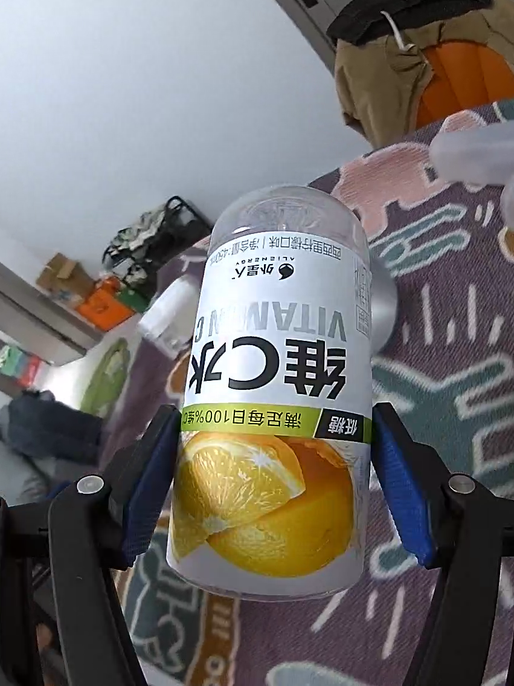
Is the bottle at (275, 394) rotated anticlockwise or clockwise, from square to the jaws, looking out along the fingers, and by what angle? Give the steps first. Ends: upper (286, 185); lower (263, 600)
Axis, lower to upper (right, down, forward): x=0.07, y=-0.95, z=0.31
Fingers: x=0.04, y=-0.32, z=0.95
Result: clockwise by 4 degrees
